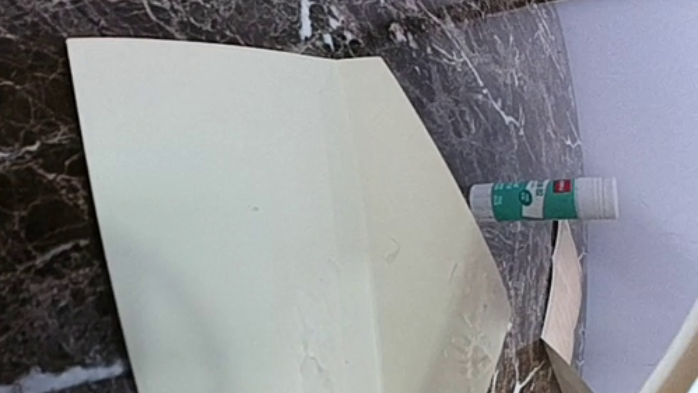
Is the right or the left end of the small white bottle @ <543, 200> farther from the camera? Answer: left
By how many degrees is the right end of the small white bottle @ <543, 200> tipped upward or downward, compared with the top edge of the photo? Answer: 1 degree up
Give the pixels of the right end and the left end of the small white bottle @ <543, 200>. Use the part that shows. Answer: <617, 200> and <469, 202>
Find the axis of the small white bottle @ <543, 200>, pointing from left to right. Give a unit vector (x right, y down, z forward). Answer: x=0.80, y=-0.08, z=-0.59
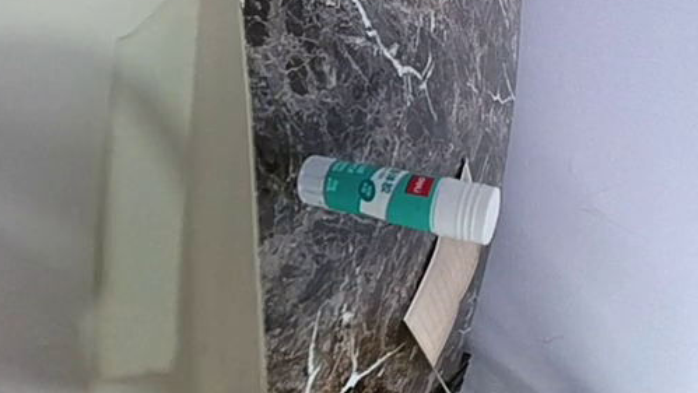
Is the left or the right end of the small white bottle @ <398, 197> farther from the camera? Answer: left
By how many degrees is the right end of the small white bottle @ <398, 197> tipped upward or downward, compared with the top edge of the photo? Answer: 11 degrees down
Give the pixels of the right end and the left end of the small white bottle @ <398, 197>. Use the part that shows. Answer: <497, 217> and <298, 178>
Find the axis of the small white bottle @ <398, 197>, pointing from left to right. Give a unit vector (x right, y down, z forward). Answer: x=0.87, y=0.18, z=-0.47
